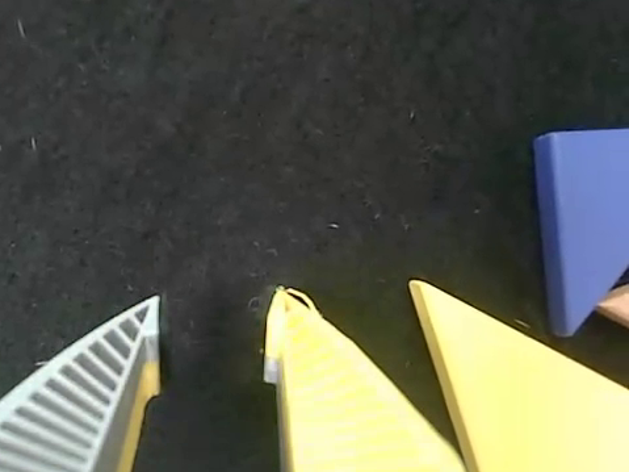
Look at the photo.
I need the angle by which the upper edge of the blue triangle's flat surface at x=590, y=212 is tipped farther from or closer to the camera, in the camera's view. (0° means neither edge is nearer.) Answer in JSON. {"direction": "farther", "degrees": 5}
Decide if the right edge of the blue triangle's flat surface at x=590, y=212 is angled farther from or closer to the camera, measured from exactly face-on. Farther
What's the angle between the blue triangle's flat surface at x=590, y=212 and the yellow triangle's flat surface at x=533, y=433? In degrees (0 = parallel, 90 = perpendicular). 2 degrees
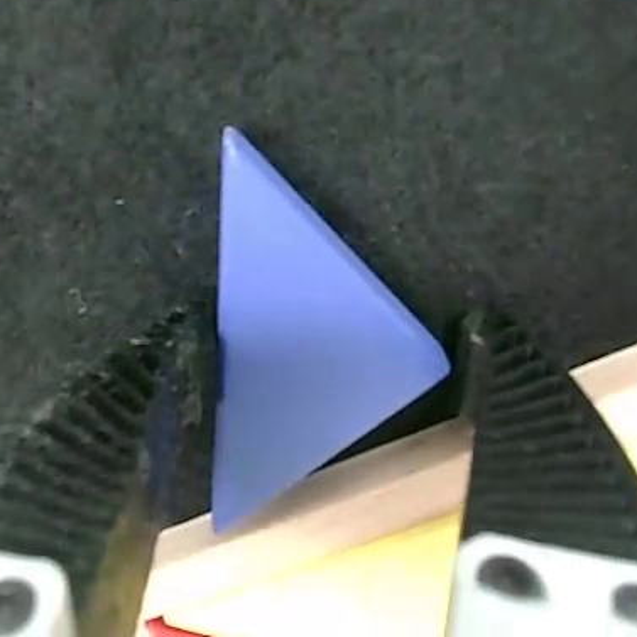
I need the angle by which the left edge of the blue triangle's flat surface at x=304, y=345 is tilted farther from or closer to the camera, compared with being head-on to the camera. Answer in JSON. {"direction": "farther", "degrees": 2}
